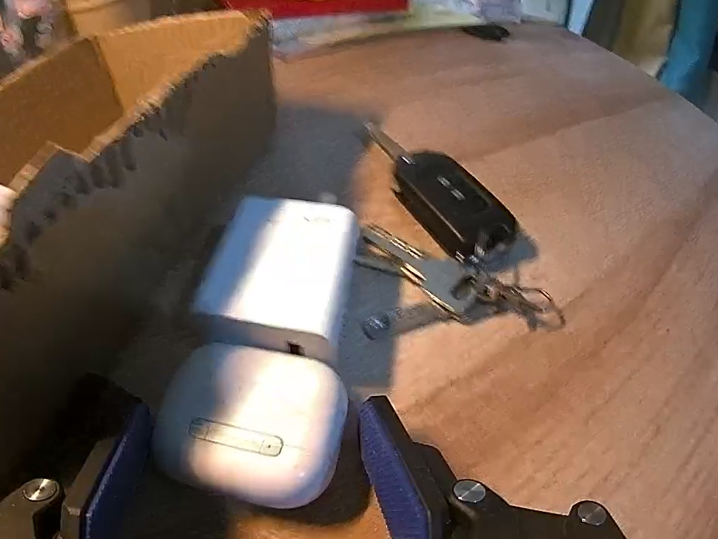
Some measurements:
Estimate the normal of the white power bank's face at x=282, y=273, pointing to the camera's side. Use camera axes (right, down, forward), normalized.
x=0.10, y=-0.67, z=-0.74

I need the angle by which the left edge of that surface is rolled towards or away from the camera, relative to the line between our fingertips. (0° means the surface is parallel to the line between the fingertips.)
5 degrees away from the camera.

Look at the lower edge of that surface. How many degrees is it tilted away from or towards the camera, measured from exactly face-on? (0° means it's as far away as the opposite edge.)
42 degrees towards the camera.

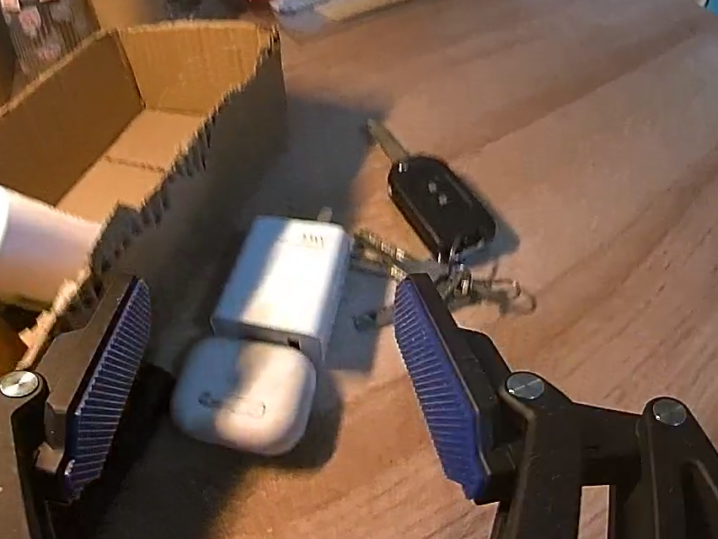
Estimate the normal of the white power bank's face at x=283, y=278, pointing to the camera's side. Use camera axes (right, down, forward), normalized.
x=0.02, y=-0.60, z=-0.80

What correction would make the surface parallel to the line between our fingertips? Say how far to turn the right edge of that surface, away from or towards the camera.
Turn it 6 degrees away from the camera.

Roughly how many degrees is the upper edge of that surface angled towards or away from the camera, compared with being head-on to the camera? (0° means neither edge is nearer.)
36 degrees away from the camera.

